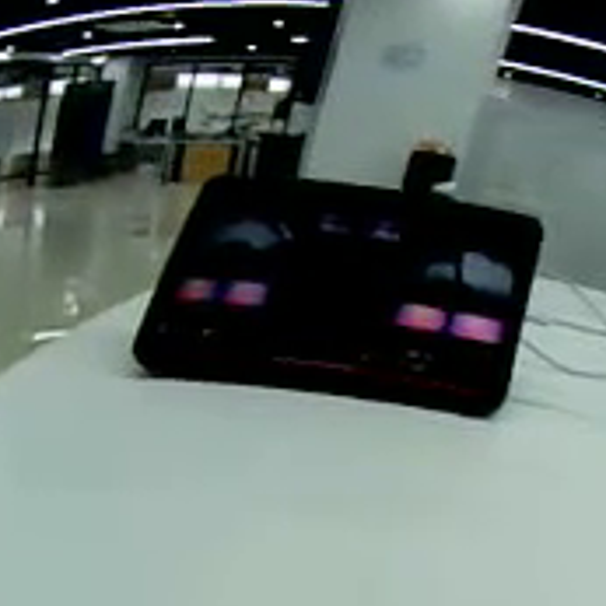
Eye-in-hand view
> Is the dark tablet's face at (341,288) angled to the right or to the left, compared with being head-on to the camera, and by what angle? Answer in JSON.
{"direction": "left", "degrees": 3}
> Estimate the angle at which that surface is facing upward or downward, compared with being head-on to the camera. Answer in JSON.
{"direction": "up", "degrees": 30}
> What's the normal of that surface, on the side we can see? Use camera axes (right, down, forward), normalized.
(-0.10, -0.49, -0.87)
